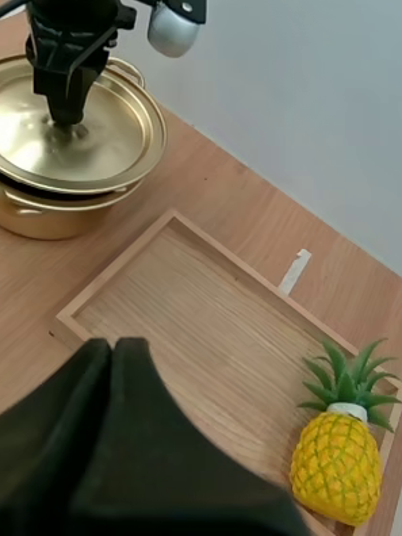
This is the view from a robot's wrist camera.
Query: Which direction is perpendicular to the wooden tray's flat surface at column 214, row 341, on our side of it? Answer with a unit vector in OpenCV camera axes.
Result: x=0.36, y=-0.54, z=-0.76
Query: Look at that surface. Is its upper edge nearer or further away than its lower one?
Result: Further away
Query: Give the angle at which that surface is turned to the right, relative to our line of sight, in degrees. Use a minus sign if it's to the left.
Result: 25
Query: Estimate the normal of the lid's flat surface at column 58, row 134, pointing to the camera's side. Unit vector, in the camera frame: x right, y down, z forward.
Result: x=0.39, y=-0.52, z=-0.76
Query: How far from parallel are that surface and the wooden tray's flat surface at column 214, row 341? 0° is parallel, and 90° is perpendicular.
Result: 2 degrees
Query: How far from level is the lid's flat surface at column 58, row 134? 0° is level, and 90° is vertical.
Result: 2 degrees
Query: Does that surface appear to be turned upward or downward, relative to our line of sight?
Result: Upward
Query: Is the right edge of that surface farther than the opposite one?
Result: Yep
